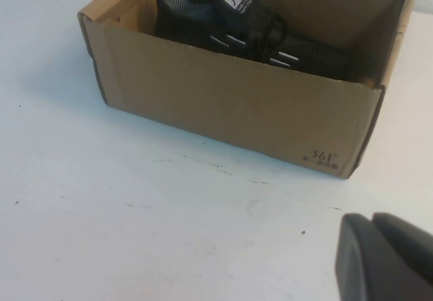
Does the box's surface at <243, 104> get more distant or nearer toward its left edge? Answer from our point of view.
More distant
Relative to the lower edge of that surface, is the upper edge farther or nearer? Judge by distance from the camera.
Nearer
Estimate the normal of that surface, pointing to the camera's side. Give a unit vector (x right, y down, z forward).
[-0.42, 0.72, -0.56]
